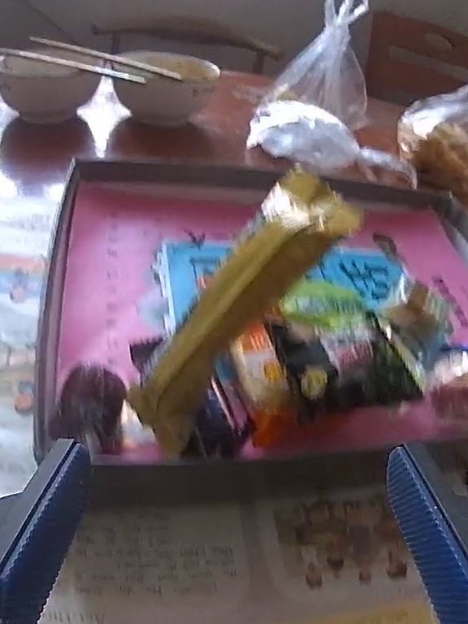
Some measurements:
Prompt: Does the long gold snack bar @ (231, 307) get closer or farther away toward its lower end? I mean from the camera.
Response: farther away

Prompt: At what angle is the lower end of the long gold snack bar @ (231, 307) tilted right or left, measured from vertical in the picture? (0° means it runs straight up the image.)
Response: 37 degrees left

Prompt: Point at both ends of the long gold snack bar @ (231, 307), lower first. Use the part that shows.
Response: (138, 433) and (325, 182)

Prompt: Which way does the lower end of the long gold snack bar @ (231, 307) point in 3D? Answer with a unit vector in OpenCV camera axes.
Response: (-0.59, 0.79, 0.16)

